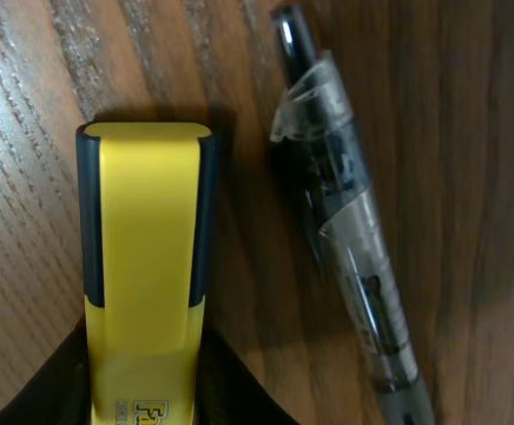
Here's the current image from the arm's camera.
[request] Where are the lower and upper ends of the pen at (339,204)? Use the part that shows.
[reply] (411,424) and (273,10)
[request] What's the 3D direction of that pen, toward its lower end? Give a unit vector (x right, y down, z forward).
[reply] x=0.34, y=0.81, z=0.48
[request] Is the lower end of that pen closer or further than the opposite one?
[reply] Further
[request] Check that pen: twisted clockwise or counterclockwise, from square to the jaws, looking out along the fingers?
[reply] CCW
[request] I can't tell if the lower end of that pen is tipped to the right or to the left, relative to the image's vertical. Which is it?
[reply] Right
